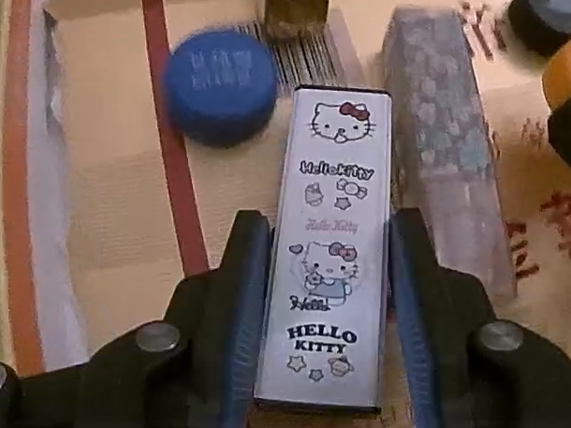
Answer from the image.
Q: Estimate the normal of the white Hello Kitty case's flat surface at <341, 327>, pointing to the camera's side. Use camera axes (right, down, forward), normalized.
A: x=0.08, y=-0.33, z=-0.94
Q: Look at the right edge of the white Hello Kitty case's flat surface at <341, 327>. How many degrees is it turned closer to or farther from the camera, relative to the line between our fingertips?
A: 8 degrees farther from the camera.
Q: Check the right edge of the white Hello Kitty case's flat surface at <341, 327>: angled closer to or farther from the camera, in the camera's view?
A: Farther from the camera.
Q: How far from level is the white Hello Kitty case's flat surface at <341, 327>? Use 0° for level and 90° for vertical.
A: 4 degrees.
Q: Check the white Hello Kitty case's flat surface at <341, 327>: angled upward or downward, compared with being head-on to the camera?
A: Upward.
